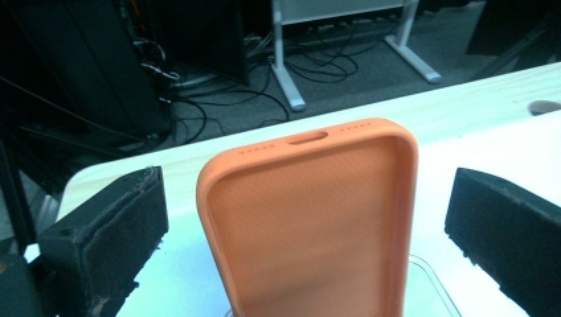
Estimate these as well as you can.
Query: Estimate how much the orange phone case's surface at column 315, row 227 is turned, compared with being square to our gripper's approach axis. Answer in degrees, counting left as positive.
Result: -11
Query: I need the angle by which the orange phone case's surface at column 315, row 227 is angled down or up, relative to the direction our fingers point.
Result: 10° down
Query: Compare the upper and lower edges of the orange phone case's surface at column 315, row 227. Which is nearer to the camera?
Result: the upper edge
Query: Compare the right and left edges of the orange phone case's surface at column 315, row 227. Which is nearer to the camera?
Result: the left edge
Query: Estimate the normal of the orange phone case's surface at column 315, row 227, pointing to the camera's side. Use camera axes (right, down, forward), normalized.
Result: (0.18, 0.46, -0.87)
